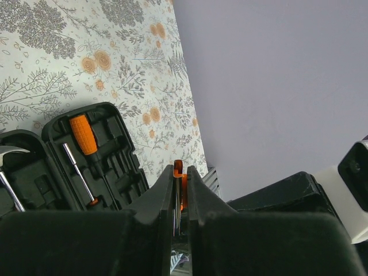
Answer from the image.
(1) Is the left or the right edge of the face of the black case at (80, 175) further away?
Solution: Right.
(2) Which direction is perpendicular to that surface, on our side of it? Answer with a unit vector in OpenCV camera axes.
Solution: (0.88, -0.12, -0.47)
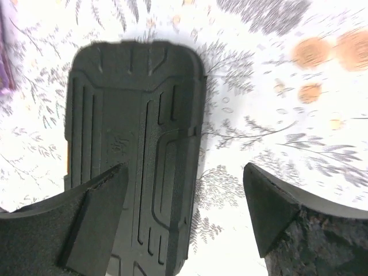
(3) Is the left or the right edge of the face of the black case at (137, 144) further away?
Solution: Left.
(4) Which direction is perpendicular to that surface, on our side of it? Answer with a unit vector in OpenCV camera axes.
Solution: (-0.29, 0.10, -0.95)
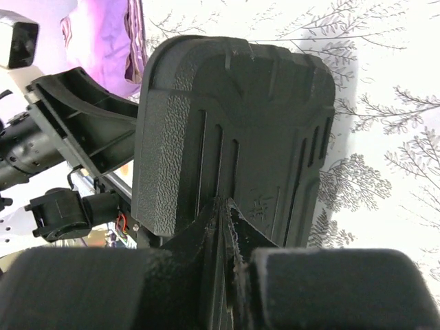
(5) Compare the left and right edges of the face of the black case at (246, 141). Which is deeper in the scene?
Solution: Right.
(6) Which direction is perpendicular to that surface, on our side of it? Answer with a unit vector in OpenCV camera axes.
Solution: (0.66, 0.25, -0.71)
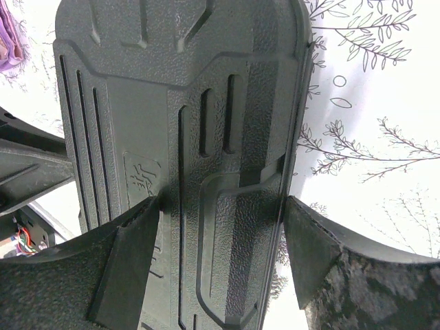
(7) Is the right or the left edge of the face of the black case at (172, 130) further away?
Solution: Left.
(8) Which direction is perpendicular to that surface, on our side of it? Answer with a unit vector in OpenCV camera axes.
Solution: (-0.53, 0.27, -0.80)
